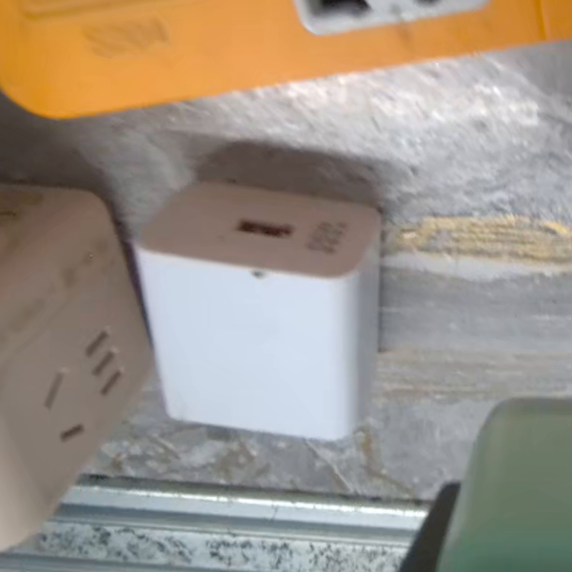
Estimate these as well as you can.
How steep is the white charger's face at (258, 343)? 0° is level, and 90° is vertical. 1 deg
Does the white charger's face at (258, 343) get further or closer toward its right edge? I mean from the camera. closer
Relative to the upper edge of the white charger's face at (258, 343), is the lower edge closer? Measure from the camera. no
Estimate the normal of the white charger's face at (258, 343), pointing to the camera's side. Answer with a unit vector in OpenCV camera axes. x=-0.37, y=0.58, z=-0.72
